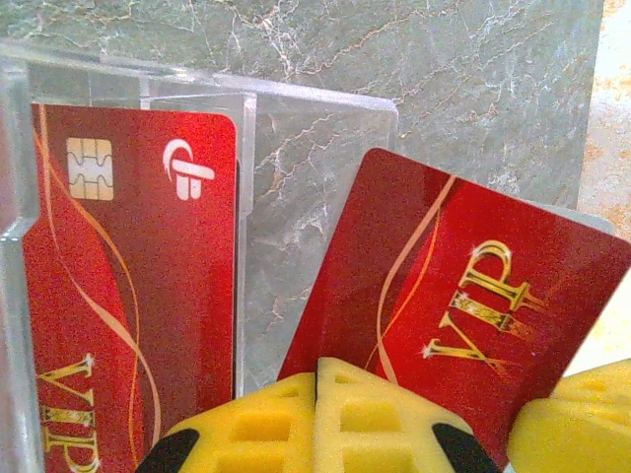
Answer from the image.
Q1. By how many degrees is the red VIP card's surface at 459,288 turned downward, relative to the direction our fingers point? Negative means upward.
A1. -22

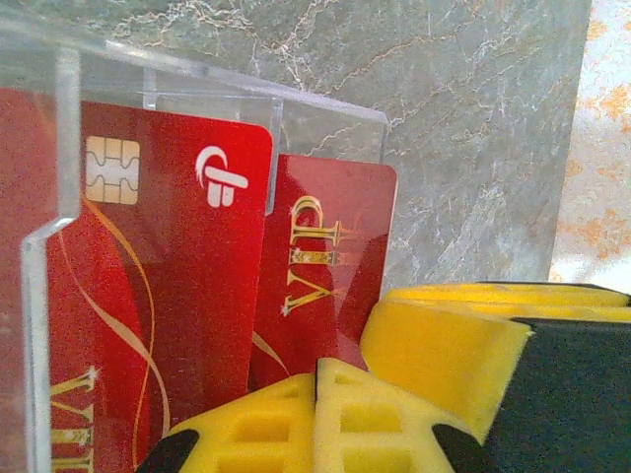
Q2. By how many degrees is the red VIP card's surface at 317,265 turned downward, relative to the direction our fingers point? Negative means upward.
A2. -17

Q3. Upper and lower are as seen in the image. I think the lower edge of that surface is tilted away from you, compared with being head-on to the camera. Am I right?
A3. yes

